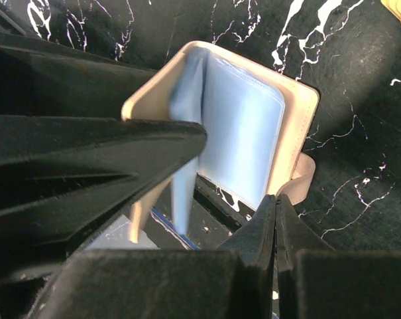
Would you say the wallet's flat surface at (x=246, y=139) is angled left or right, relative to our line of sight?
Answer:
Left.
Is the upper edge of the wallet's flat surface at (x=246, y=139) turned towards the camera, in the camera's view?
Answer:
Yep.
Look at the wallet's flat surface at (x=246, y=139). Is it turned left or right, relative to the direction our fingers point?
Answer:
Left.
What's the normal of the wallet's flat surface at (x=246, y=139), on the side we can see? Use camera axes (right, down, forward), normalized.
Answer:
(-0.39, 0.53, -0.75)
